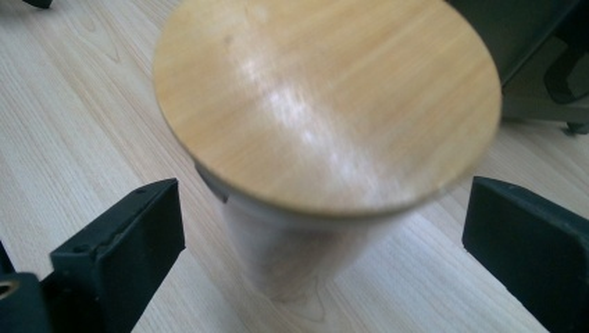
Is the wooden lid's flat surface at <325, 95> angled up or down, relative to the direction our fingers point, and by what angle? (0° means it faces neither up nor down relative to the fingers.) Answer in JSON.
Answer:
{"direction": "up", "degrees": 43}
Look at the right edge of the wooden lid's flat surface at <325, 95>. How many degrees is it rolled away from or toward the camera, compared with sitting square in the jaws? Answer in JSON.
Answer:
{"direction": "away", "degrees": 3}
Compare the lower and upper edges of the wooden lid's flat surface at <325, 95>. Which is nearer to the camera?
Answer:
lower
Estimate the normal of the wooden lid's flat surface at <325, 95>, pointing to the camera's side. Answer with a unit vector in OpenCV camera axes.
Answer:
(0.06, -0.43, -0.90)
